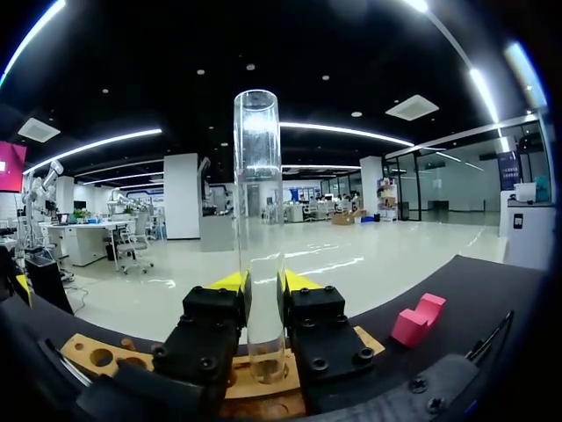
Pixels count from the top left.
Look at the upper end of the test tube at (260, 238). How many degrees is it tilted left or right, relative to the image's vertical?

Left by 2 degrees.

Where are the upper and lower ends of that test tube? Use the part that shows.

(256, 90) and (269, 383)

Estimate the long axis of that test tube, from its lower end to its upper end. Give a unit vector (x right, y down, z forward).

x=-0.04, y=-1.00, z=0.03

